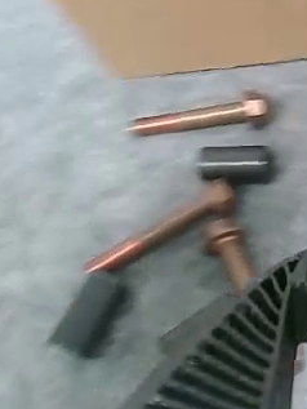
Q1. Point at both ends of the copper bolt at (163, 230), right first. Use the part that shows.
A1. (232, 189) and (88, 275)

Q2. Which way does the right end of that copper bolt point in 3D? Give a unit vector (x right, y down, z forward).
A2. x=0.81, y=-0.52, z=-0.26

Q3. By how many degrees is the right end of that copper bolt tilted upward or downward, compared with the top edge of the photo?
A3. up by 31 degrees

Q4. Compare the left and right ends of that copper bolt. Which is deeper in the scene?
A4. left

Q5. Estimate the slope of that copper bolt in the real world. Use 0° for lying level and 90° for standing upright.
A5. 6 degrees

